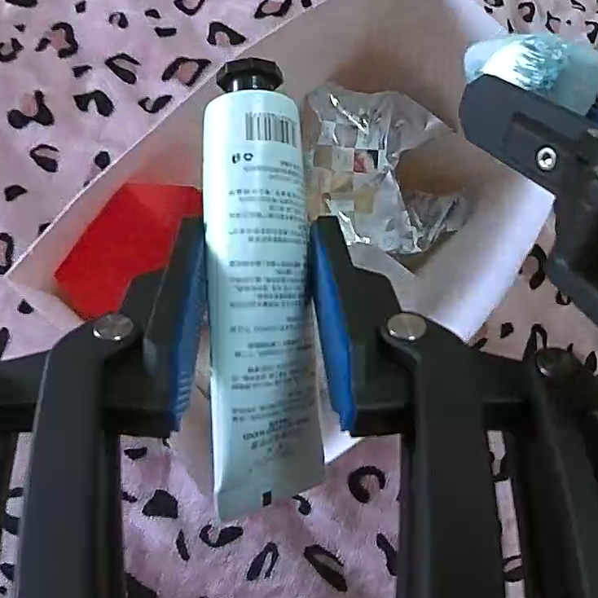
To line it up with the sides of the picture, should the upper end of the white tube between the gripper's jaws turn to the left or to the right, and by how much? turn it 3° right
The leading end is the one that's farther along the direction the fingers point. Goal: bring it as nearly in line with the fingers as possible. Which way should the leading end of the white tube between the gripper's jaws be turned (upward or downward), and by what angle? turn it 56° down
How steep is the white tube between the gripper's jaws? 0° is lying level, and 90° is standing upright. 12°
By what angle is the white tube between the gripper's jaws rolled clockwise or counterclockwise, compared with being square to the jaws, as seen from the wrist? 4° CCW
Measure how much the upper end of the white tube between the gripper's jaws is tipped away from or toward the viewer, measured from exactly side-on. 3° toward
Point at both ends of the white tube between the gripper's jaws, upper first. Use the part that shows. (244, 59) and (271, 518)
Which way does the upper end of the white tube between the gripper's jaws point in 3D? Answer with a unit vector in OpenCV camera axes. [-0.07, -1.00, -0.07]
